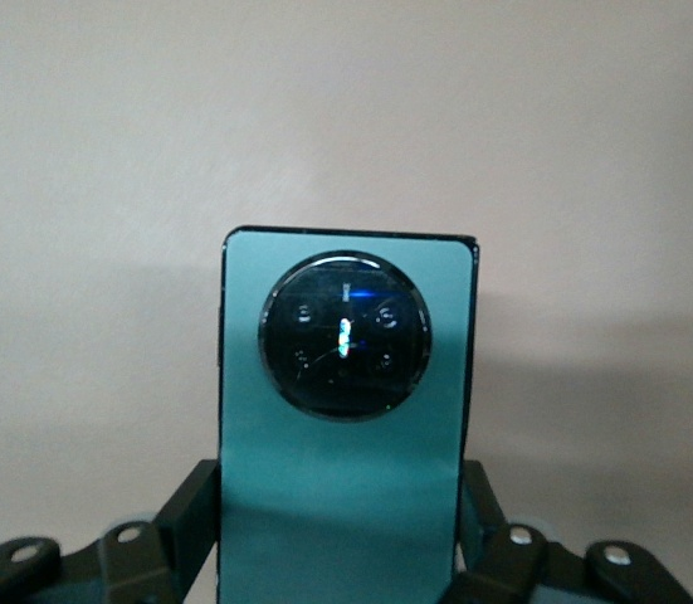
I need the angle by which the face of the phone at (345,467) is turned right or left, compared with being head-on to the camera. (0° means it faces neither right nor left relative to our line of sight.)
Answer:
Left by 4°.
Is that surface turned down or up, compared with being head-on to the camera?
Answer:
Down.
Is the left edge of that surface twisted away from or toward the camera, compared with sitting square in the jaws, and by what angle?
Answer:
Away by 1°.
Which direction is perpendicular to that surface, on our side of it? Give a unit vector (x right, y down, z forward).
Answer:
(-0.07, 0.07, -1.00)
